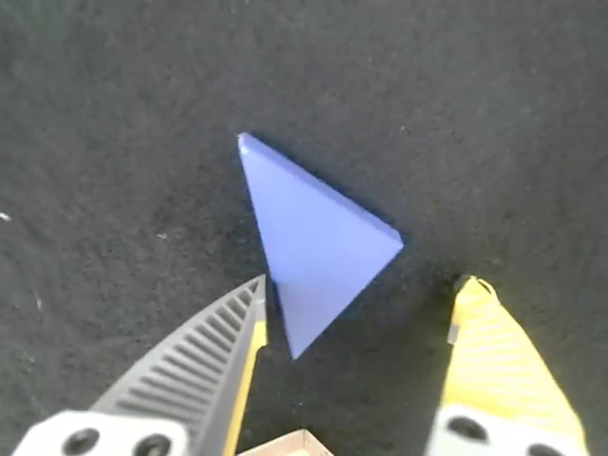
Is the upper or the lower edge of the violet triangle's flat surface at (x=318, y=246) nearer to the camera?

the upper edge

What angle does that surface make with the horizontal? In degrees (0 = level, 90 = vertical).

2 degrees

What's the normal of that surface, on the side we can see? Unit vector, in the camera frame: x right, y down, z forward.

x=-0.01, y=0.50, z=-0.86

